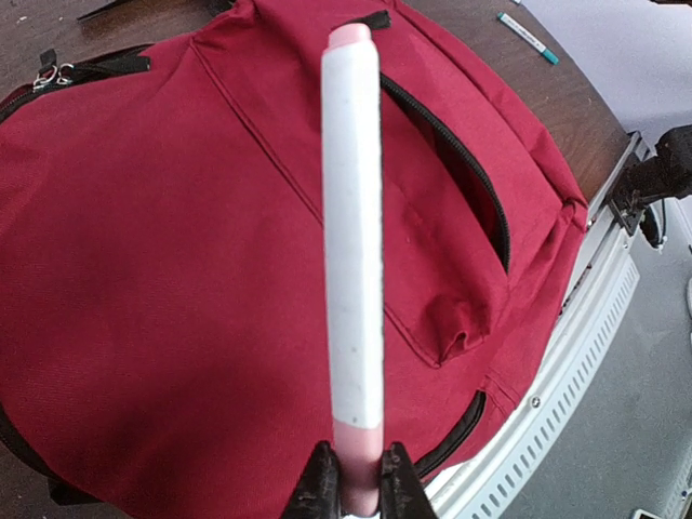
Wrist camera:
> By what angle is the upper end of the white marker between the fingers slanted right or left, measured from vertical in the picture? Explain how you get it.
Ends: upper [348, 24]; lower [359, 516]
Result: 1° left.
